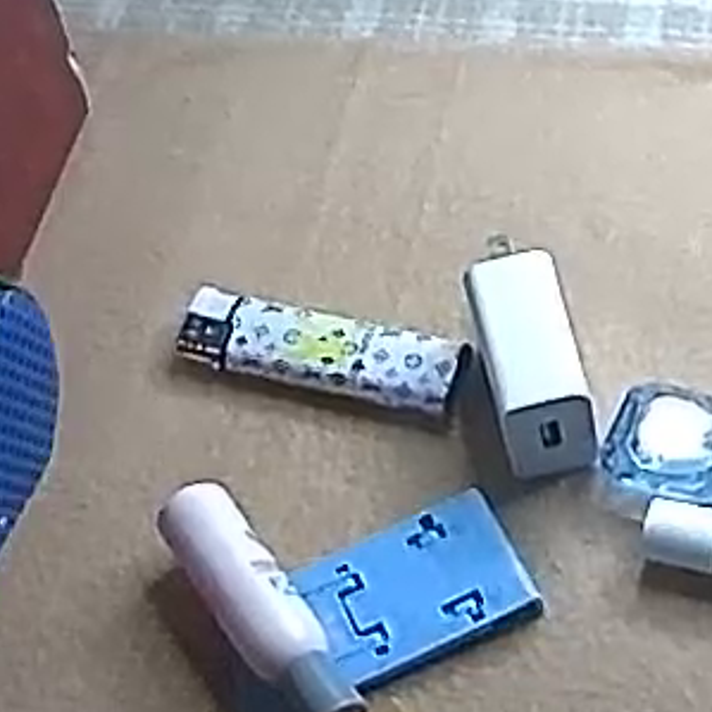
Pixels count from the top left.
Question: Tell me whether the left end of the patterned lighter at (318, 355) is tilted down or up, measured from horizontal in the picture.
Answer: Up

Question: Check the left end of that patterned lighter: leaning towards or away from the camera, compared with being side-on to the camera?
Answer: Away

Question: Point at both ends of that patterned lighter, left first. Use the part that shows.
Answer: (177, 321) and (461, 386)

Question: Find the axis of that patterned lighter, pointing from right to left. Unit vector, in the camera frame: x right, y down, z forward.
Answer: (-0.91, -0.19, 0.37)

